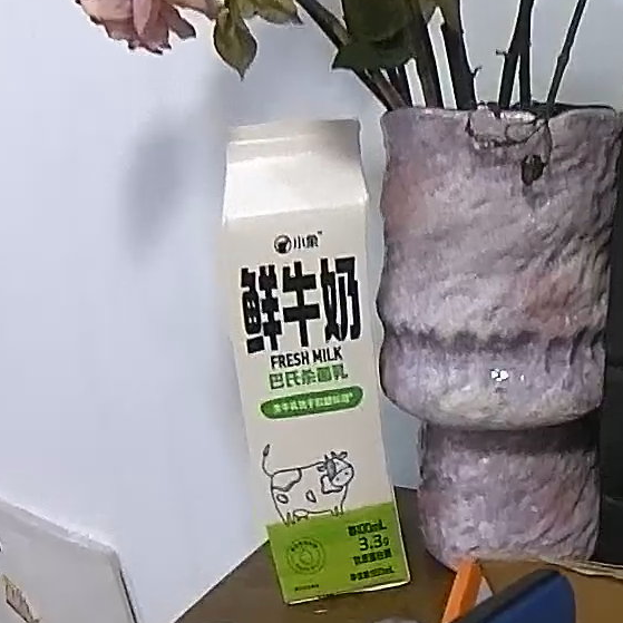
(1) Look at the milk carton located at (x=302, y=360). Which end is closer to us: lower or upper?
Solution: the upper end
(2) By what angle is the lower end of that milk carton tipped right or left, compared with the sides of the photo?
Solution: right by 7 deg
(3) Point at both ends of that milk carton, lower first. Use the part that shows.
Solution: (x=344, y=595) and (x=289, y=121)
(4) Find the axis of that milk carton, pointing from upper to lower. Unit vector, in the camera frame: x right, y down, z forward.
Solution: [0.10, 0.98, 0.19]
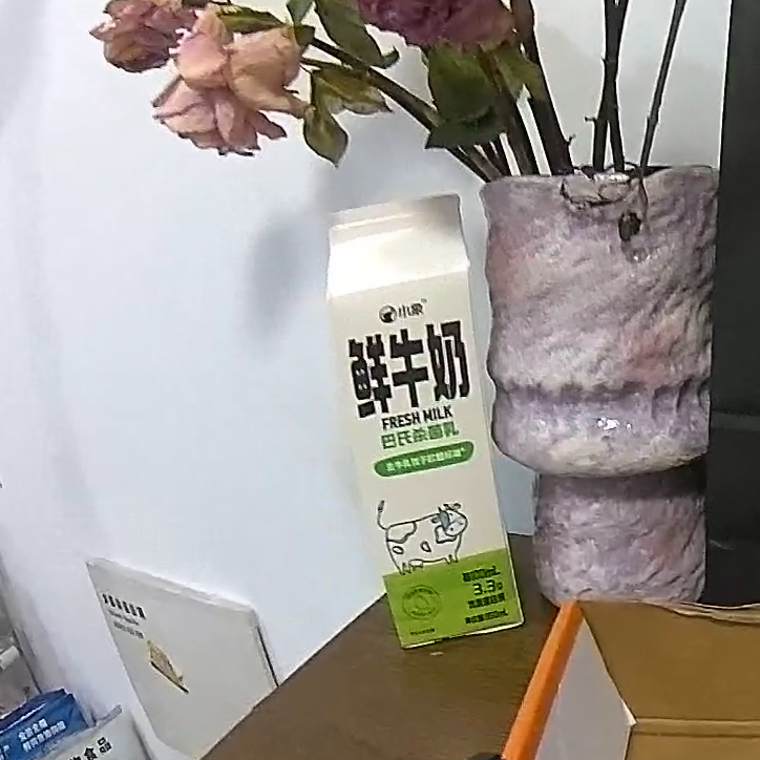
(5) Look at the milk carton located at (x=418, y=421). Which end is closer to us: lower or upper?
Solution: the upper end
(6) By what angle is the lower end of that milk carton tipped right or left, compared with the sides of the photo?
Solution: right by 8 deg
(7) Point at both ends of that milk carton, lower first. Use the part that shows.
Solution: (x=457, y=640) and (x=398, y=201)
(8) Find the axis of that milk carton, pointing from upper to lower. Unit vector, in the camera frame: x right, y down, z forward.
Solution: [0.15, 0.97, 0.18]
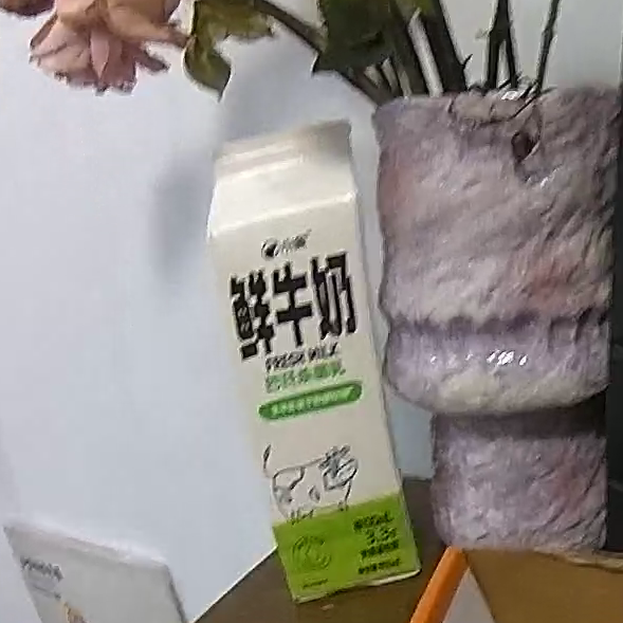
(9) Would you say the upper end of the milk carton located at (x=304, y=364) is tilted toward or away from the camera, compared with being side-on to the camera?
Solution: toward the camera
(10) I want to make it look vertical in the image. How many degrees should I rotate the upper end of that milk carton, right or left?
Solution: turn it right by 11 deg
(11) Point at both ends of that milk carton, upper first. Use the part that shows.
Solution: (x=272, y=132) and (x=360, y=593)
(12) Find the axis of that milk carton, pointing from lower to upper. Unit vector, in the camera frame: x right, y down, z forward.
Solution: [-0.20, -0.97, -0.15]
